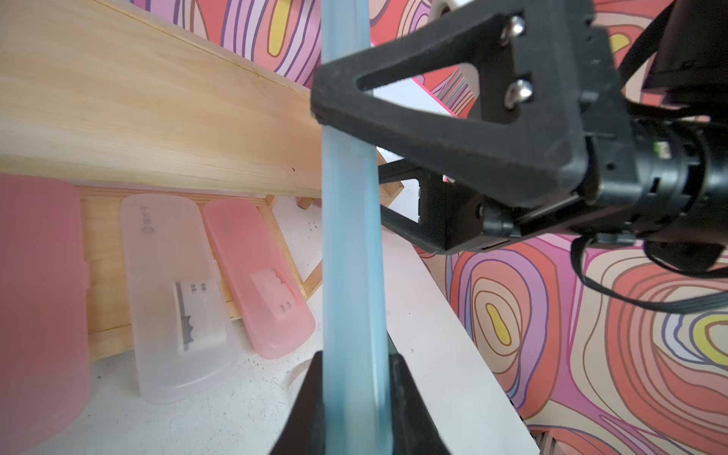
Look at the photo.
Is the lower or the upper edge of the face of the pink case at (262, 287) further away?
Upper

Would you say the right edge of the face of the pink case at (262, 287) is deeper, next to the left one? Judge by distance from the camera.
Yes

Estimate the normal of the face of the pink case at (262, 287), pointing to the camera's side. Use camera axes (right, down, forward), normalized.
x=0.58, y=-0.64, z=-0.51

